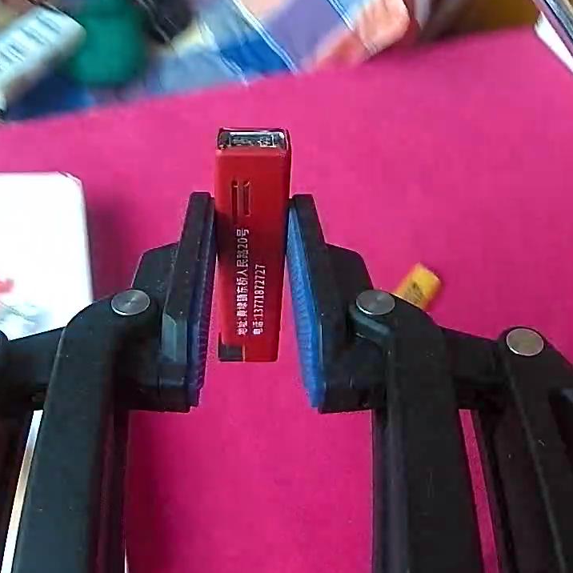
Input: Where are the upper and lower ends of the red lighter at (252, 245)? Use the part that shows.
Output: (257, 128) and (246, 362)
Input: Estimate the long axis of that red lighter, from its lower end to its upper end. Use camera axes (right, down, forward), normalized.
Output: x=0.07, y=-0.70, z=-0.71
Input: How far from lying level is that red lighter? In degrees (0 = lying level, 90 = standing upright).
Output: 66°
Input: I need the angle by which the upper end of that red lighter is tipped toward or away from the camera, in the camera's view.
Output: toward the camera by 43°
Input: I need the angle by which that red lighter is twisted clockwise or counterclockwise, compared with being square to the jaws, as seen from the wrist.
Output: clockwise by 1°
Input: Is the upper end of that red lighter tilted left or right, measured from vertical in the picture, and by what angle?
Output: right by 3°
